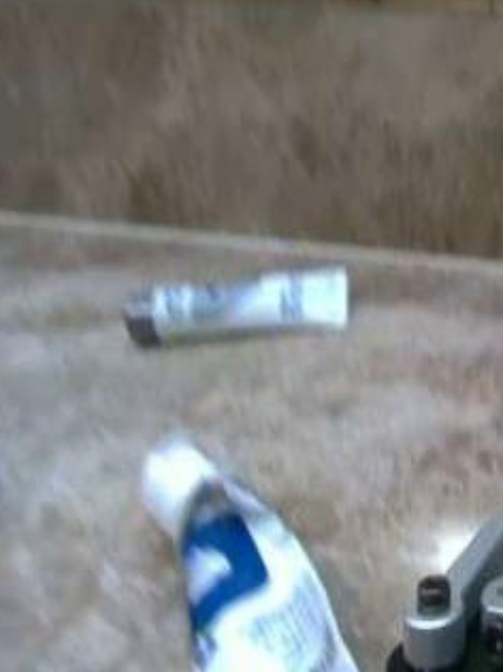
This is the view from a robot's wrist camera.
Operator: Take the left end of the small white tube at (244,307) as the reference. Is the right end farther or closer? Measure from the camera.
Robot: Closer.
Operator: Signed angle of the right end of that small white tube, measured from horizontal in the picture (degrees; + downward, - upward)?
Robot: -7
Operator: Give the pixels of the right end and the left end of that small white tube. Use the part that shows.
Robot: (347,294) and (126,322)
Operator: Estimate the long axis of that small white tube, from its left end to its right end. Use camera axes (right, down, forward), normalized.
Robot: [0.98, -0.10, -0.17]
